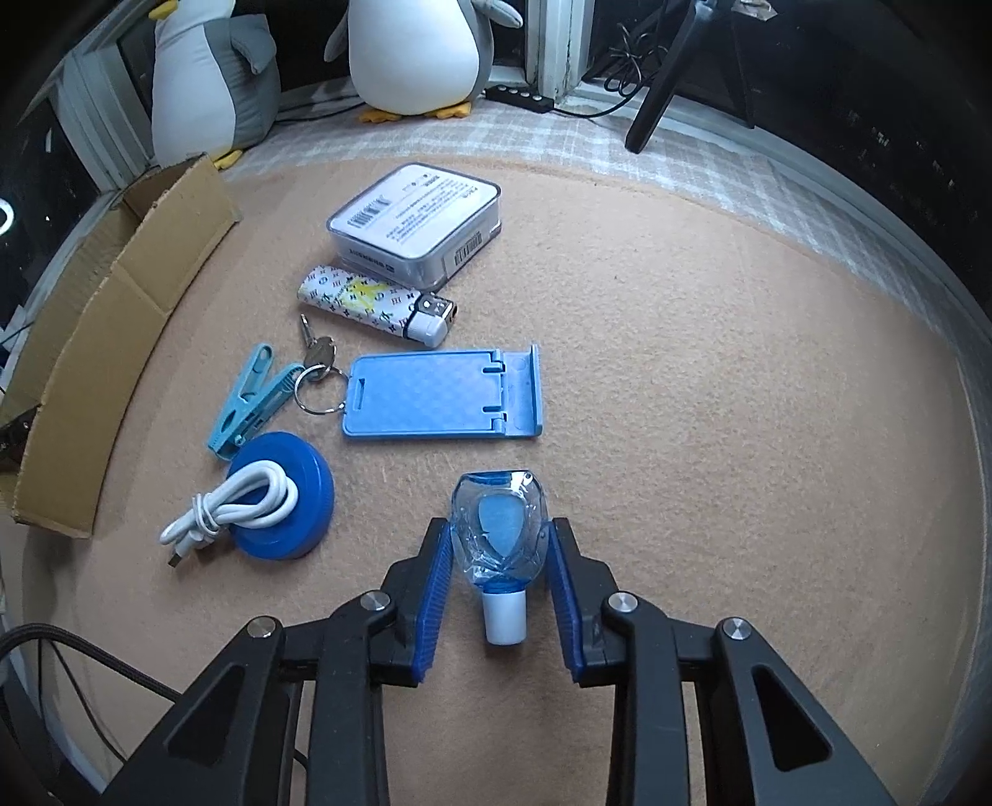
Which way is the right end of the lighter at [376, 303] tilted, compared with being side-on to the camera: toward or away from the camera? toward
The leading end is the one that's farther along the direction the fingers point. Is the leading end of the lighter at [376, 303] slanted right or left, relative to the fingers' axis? left
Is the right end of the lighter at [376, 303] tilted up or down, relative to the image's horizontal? down
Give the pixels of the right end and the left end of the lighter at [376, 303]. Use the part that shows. [450, 329] and [301, 280]
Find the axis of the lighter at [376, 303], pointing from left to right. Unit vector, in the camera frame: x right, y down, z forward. (0.90, 0.38, -0.19)
